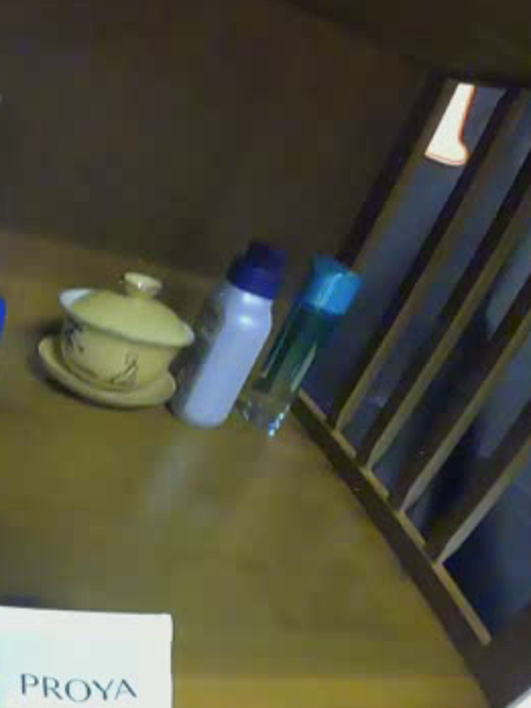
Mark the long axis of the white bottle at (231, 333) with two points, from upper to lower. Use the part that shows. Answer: (266, 243) and (196, 425)
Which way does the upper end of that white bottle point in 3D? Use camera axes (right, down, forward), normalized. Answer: (0.34, -0.92, -0.16)
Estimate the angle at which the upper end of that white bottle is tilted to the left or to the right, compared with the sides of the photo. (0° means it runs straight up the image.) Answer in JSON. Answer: {"direction": "right", "degrees": 21}
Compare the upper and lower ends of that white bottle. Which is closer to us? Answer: Upper.
